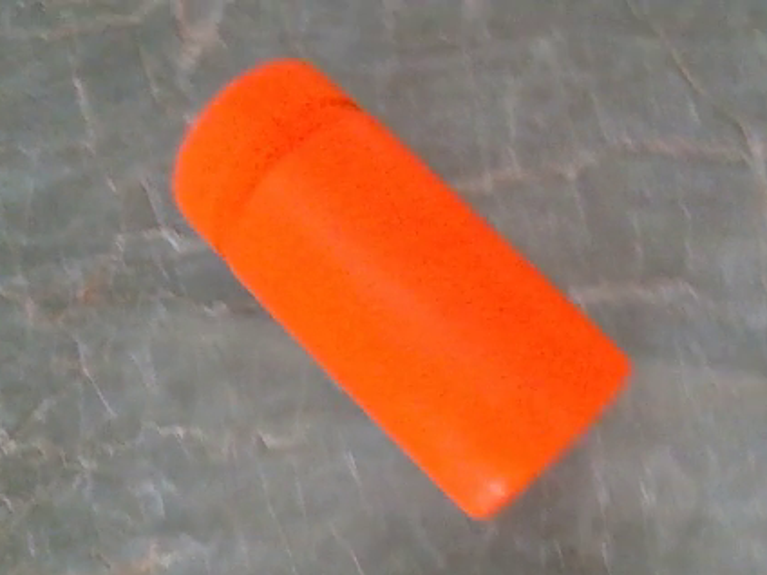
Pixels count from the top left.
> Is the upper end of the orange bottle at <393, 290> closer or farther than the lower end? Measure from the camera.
Farther.
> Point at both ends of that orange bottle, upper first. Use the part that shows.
<209, 105> and <558, 456>
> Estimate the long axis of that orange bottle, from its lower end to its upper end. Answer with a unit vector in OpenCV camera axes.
(-0.68, -0.67, 0.29)
